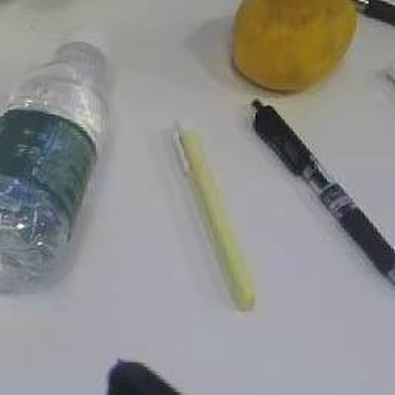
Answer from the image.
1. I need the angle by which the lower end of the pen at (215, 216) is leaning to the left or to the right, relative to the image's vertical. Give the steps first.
Ends: lower (251, 309); upper (180, 125)
Result: to the right by 21 degrees
